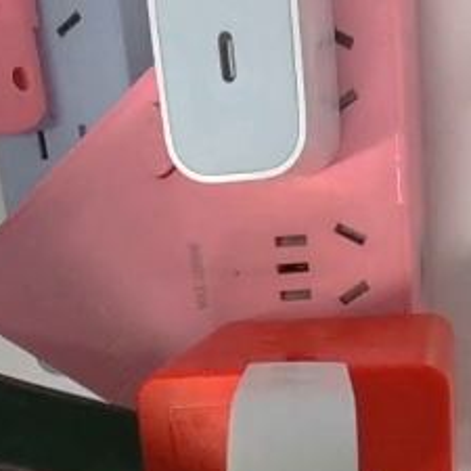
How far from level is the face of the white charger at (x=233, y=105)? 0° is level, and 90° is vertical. 23 degrees
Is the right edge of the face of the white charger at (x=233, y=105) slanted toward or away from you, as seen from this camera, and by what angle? 11 degrees toward me
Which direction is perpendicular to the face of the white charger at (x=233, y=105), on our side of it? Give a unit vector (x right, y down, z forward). x=-0.19, y=0.17, z=-0.97
